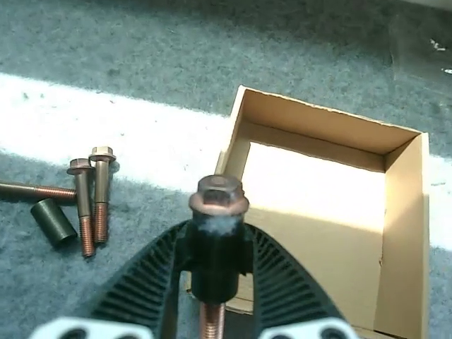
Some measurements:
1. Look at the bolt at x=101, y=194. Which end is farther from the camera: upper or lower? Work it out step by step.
Ends: upper x=102, y=146; lower x=100, y=243
Axis, lower to upper (right, down, forward): x=-0.06, y=-0.97, z=0.23
Result: upper
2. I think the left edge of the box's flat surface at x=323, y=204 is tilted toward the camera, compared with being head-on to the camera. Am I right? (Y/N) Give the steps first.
Normal (right, down, forward): x=0.08, y=-0.34, z=-0.94
Result: Y
